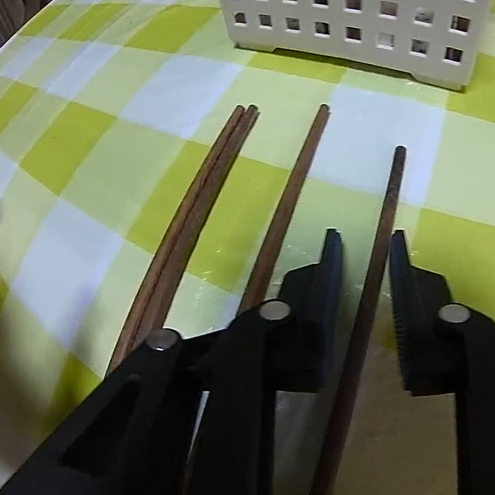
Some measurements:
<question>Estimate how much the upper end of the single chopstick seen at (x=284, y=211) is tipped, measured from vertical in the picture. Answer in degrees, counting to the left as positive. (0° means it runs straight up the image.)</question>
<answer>-21</answer>
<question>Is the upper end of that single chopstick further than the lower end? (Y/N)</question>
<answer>Y</answer>
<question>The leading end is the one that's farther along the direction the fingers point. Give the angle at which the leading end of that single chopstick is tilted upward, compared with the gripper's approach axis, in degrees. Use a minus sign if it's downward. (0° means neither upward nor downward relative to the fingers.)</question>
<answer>37</answer>
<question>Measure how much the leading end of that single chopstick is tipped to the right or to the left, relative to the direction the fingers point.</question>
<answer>to the right by 16°</answer>
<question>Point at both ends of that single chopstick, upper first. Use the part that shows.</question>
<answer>(x=327, y=105) and (x=245, y=318)</answer>
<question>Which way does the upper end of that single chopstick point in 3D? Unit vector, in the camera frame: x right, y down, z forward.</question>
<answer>(0.36, -0.88, 0.29)</answer>
